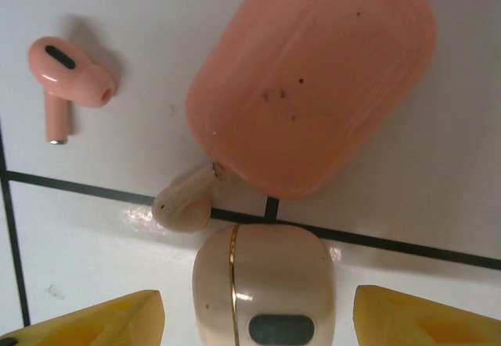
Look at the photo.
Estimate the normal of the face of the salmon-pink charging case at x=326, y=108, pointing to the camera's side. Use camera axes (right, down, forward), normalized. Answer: x=-0.10, y=0.33, z=-0.94
